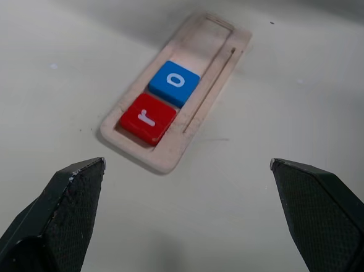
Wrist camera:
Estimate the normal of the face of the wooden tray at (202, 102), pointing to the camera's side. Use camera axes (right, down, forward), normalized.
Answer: (0.20, -0.44, -0.87)
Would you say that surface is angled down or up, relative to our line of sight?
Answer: up
